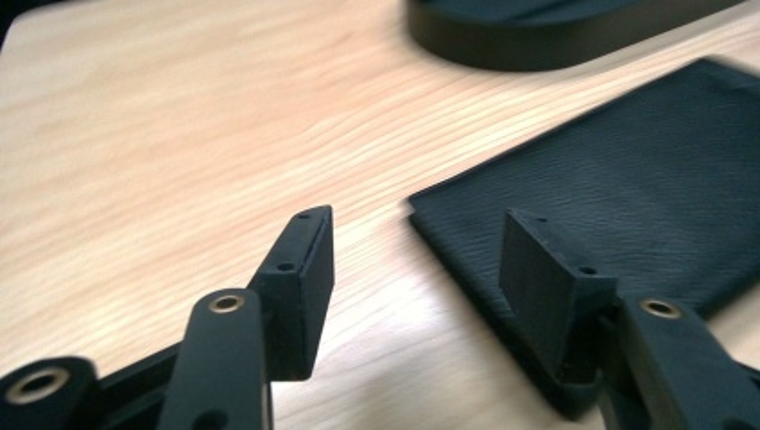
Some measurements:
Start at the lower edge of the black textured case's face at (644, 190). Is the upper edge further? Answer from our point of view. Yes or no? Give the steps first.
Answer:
Normal (right, down, forward): x=-0.12, y=-0.61, z=-0.78
Result: yes
